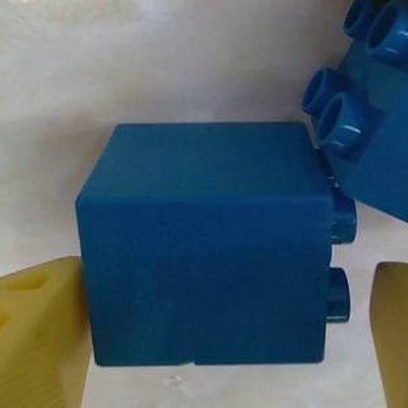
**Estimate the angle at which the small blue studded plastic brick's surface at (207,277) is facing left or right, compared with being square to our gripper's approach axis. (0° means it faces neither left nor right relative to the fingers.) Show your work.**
Normal (right, down, forward): (-0.05, 0.46, -0.89)
Fingers: (0.05, -0.61, 0.79)
Result: 0°

